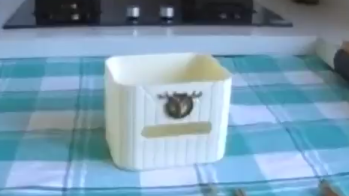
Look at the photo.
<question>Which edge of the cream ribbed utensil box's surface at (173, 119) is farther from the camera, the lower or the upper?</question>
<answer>the lower edge</answer>
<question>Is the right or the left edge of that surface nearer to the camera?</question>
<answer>the left edge</answer>
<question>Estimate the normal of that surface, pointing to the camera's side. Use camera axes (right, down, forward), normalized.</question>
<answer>[0.26, 0.38, -0.89]</answer>
